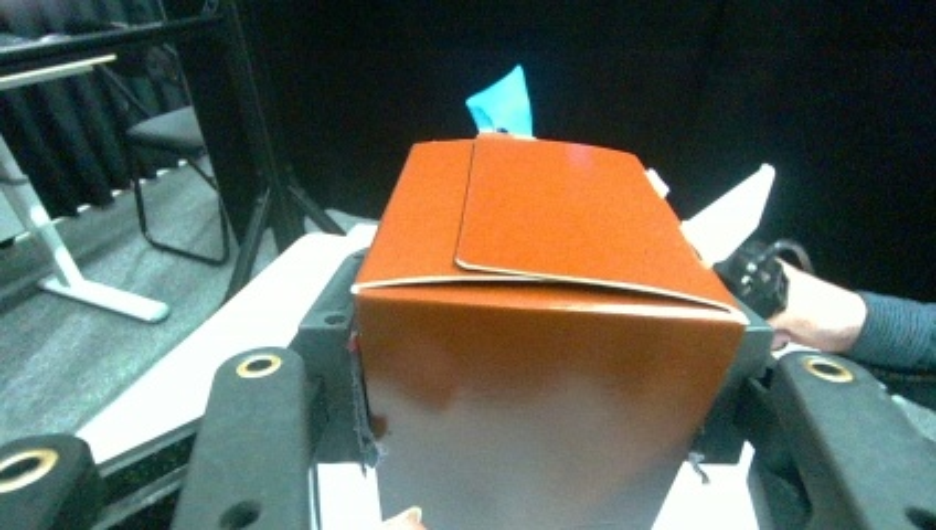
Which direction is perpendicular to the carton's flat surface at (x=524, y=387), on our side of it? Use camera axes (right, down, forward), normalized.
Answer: (-0.03, 0.48, -0.88)
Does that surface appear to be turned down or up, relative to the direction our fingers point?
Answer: down
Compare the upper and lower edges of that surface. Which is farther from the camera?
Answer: the lower edge
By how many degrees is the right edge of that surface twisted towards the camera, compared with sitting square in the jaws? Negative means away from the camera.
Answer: 2
